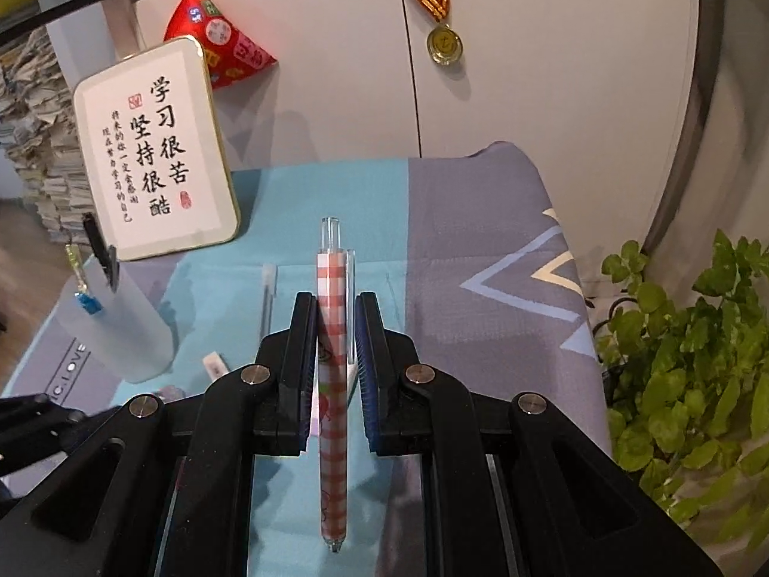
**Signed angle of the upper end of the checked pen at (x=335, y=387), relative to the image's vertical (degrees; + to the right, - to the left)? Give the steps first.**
Ends: upper (x=337, y=217); lower (x=332, y=552)
Result: 1

